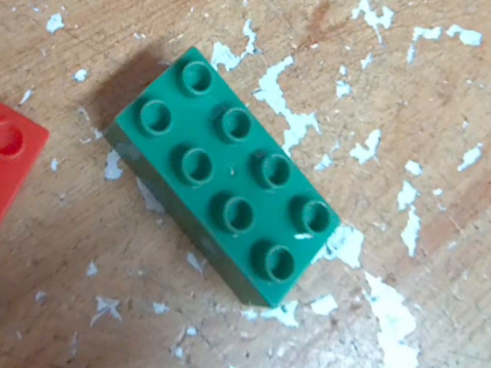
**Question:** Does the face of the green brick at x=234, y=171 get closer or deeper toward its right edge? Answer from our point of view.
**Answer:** Deeper

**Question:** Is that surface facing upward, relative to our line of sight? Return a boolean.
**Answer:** True

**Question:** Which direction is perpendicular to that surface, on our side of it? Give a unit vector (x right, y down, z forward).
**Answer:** (0.36, -0.13, -0.92)

